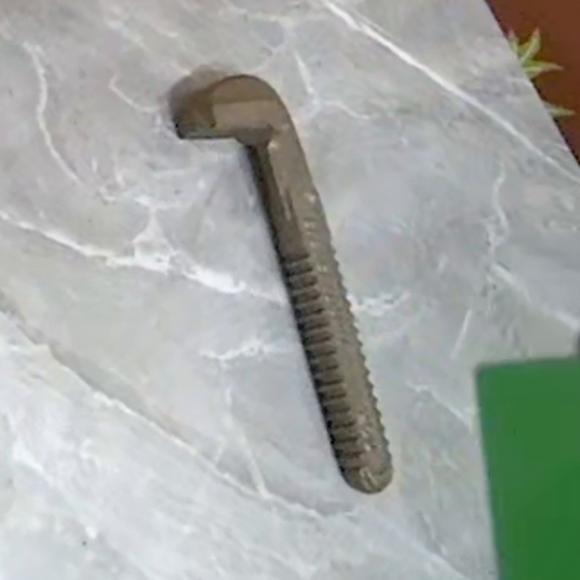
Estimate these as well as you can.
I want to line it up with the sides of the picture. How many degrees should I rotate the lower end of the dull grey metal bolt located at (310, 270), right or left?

Turn it left by 17°.

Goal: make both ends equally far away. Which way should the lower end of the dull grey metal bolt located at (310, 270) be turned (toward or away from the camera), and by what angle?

Turn it toward the camera by 2°.

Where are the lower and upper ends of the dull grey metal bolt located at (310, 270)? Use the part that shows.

(376, 492) and (249, 67)

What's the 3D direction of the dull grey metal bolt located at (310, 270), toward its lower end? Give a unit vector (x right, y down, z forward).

(0.25, 0.97, 0.04)

